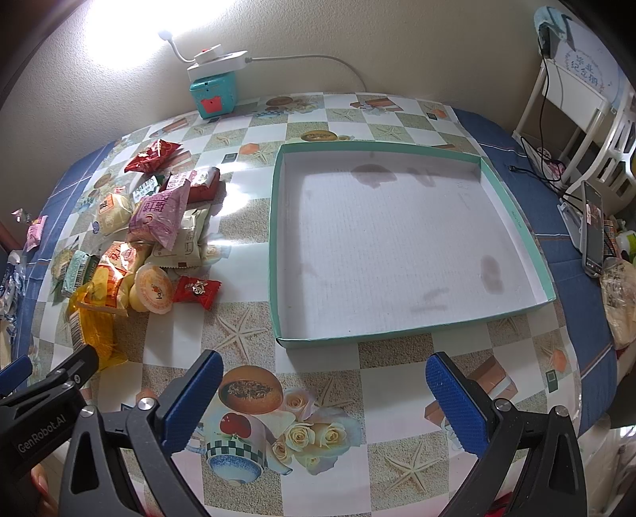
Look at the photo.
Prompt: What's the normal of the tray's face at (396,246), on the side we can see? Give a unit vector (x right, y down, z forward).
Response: (0.00, -0.51, -0.86)

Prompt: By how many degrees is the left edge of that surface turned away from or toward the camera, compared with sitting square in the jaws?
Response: 0 degrees

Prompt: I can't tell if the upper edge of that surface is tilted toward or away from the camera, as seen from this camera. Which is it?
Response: Away

